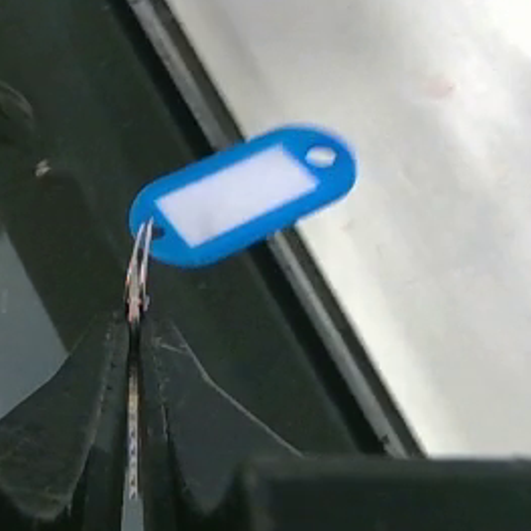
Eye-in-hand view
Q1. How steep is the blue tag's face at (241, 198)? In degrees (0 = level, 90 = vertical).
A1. 65°

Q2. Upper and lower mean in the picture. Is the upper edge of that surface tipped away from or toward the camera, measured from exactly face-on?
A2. Away from the camera

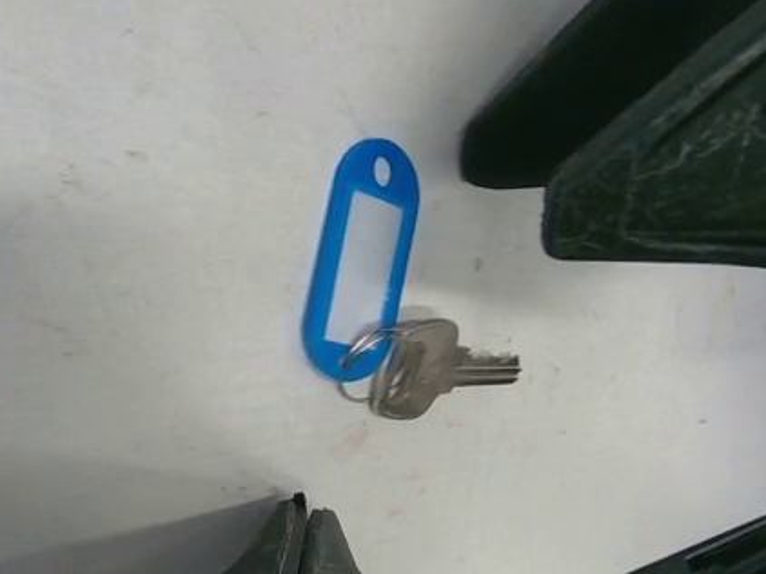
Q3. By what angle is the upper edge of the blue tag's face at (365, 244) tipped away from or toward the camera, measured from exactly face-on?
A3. 4° toward the camera

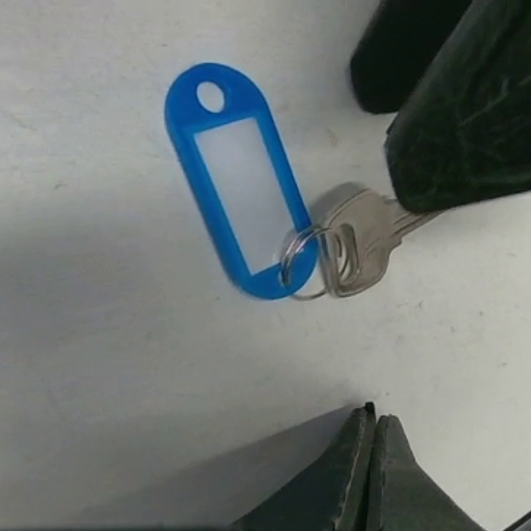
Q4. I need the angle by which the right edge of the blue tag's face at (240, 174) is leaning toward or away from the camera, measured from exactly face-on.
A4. 26° away from the camera

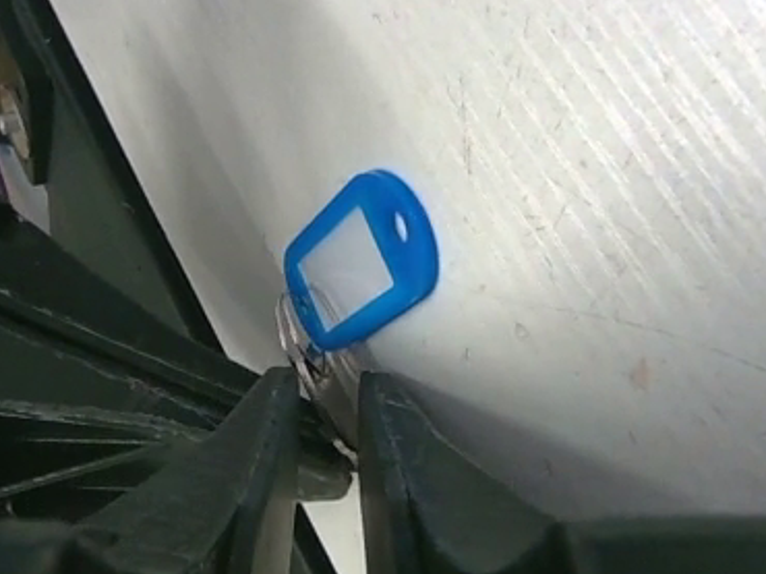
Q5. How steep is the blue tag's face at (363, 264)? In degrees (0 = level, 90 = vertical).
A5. 3°

